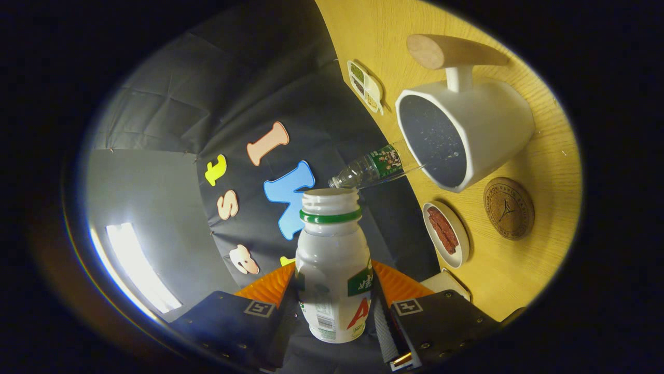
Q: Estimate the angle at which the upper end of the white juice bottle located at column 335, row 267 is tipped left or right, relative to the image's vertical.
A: left by 4 degrees
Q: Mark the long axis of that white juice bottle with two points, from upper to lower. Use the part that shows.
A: column 330, row 188 and column 342, row 342
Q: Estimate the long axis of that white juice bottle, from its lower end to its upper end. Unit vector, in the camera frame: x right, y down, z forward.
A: (-0.05, -0.99, 0.09)
